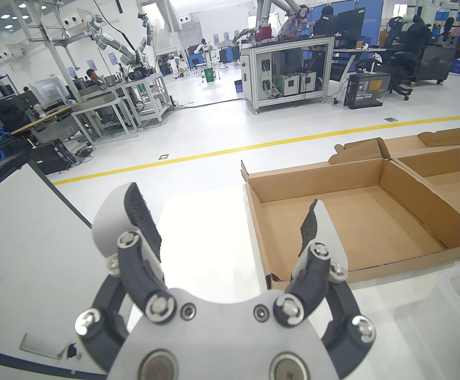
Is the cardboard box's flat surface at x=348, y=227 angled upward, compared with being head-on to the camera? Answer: yes
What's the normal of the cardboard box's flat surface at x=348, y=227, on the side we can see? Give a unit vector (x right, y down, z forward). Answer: [-0.16, -0.77, -0.62]
